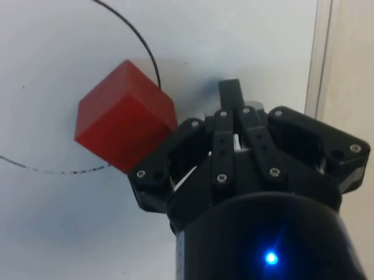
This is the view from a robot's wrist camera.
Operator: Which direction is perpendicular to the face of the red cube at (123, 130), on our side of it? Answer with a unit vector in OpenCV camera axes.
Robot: [0.12, 0.57, -0.82]
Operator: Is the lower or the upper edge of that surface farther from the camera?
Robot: the lower edge
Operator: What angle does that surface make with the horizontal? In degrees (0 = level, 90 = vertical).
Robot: 3 deg
